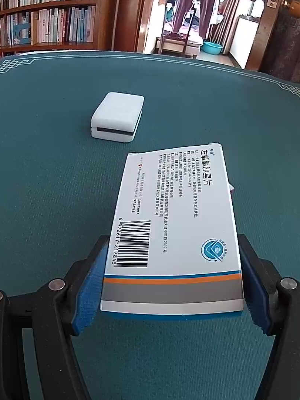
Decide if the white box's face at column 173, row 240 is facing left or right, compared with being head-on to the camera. Left.
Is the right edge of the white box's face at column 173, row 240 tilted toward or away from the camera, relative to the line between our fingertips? Toward.
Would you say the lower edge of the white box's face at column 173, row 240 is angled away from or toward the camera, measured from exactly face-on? Toward.
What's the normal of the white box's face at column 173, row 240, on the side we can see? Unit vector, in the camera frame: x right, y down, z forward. [-0.26, -0.57, -0.78]
